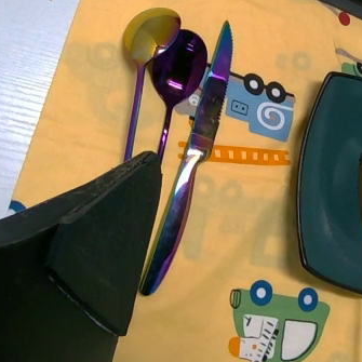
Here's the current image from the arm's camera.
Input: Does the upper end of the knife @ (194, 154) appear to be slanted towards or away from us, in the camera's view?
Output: Away
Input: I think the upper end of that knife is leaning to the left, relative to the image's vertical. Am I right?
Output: No
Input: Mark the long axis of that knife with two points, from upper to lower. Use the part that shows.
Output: (235, 24) and (150, 296)
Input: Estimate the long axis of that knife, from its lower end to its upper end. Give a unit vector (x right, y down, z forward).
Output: [0.29, -0.95, 0.16]
